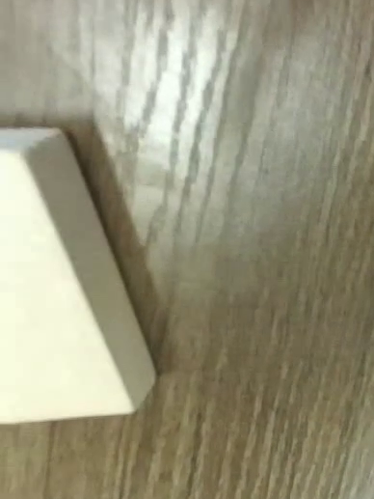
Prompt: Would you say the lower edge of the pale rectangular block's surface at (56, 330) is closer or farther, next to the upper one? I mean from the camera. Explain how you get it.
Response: Normal (right, down, forward): [-0.29, 0.40, -0.87]
Result: farther

